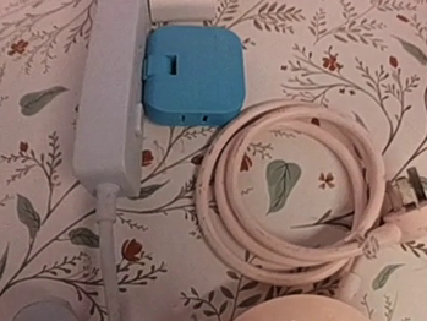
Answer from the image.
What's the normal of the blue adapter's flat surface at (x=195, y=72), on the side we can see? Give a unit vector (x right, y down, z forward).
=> (0.09, -0.42, -0.90)
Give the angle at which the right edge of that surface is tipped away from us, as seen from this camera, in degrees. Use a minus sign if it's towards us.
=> 4
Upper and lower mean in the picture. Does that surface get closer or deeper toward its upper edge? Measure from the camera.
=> deeper
